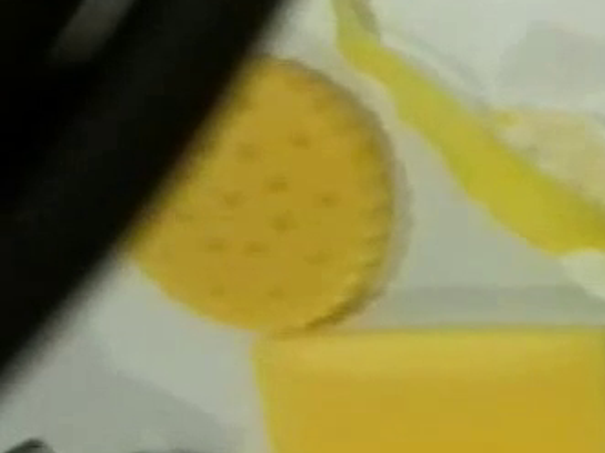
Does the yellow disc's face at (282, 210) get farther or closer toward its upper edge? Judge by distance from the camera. Closer.
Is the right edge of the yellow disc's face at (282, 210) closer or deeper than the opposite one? Closer.
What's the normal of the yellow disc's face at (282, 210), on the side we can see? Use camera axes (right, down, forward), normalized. x=-0.59, y=0.20, z=-0.78
